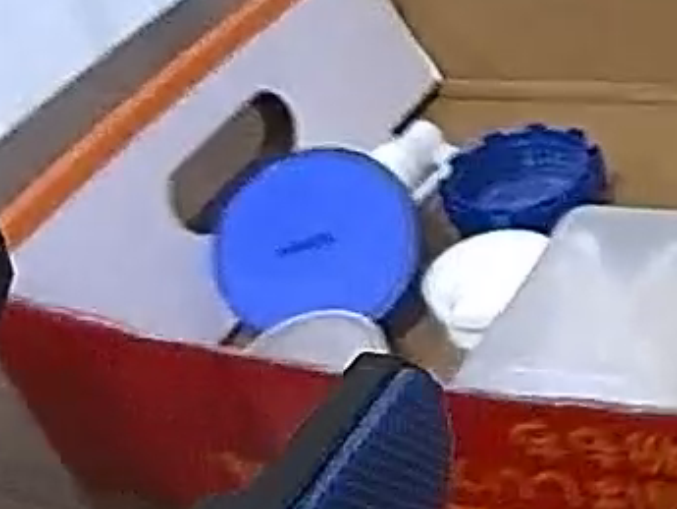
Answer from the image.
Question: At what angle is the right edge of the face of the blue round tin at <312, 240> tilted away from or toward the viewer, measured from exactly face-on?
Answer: 17 degrees toward the viewer

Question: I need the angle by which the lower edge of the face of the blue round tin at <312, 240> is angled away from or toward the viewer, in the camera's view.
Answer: 33 degrees toward the viewer

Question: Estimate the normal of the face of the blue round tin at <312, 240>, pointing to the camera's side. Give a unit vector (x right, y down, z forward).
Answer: (-0.24, -0.52, -0.82)

